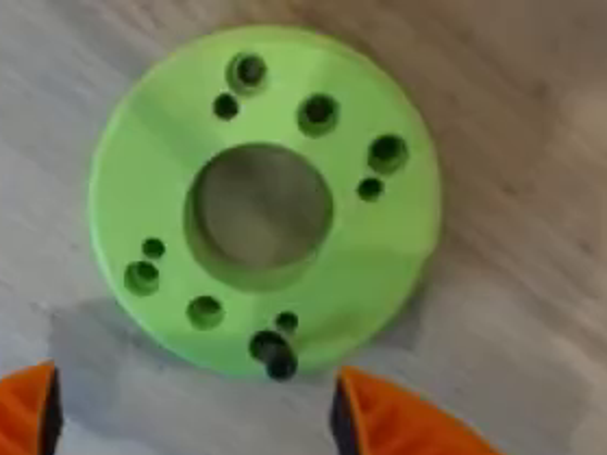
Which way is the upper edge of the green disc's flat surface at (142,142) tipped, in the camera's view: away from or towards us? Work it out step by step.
Normal (right, down, forward): x=0.02, y=0.28, z=-0.96
Result: Towards us.
